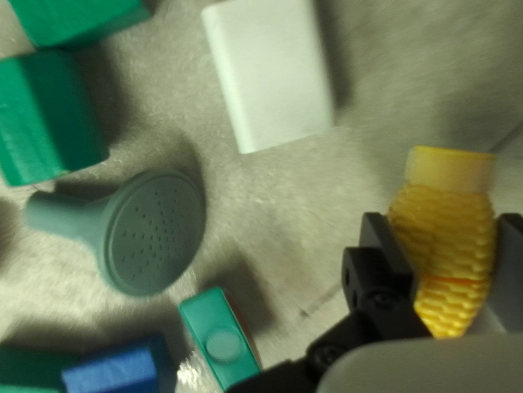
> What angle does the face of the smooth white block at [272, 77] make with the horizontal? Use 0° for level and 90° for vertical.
1°.
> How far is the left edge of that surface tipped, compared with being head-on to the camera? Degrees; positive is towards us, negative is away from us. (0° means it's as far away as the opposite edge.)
6
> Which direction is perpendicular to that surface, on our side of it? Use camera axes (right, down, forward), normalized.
(0.08, 0.27, -0.96)
